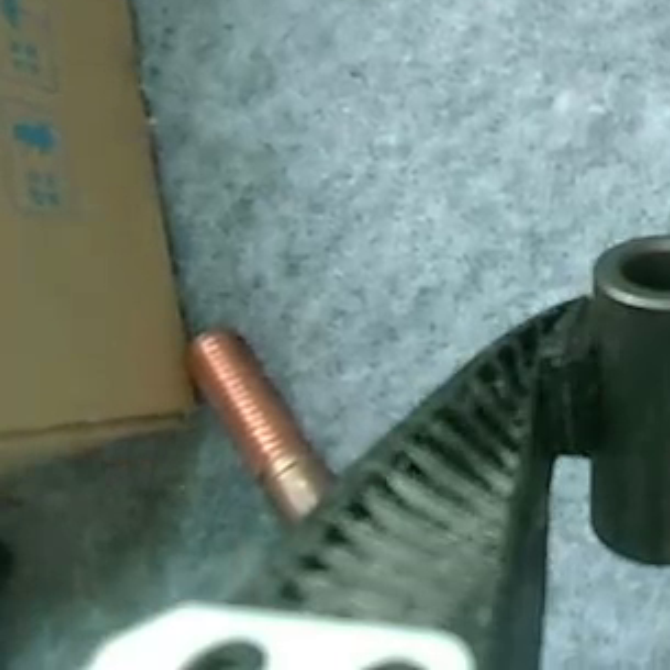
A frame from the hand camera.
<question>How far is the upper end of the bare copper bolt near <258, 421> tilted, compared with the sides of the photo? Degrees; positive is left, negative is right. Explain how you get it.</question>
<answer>Ends: upper <203, 333>; lower <313, 508>
Result: 32</answer>
